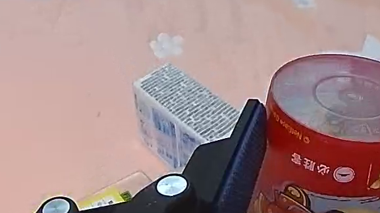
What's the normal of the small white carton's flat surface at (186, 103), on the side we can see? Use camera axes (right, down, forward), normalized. x=0.00, y=-0.72, z=-0.69
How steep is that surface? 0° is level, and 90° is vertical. 1°
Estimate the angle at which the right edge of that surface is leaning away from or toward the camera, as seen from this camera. 0°
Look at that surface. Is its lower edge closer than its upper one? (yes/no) yes
